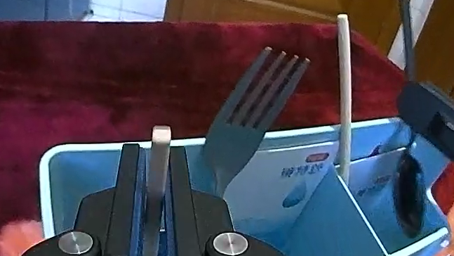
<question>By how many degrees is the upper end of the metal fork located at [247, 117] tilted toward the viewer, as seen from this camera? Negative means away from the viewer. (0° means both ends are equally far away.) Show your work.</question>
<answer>Ends: upper [288, 47]; lower [204, 185]
Axis, lower to upper (right, down, forward): x=0.47, y=-0.79, z=-0.39
Result: 21</answer>
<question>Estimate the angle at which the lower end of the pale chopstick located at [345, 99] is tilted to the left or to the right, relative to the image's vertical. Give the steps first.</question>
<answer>Ends: lower [343, 184]; upper [343, 14]
Result: 0°</answer>
